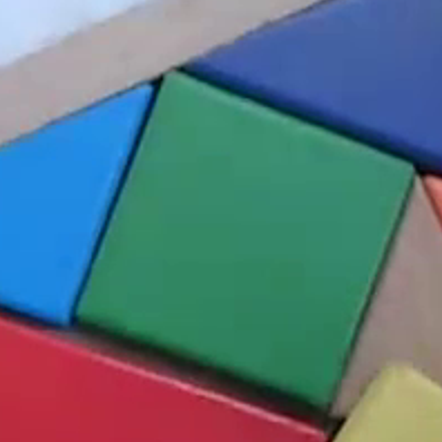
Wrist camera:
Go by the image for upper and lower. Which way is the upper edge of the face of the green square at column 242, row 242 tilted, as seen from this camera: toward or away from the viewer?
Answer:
Away
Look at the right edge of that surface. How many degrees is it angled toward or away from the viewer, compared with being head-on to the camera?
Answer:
Away by 5 degrees
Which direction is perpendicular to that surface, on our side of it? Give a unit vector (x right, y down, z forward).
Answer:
[0.06, -0.18, -0.98]
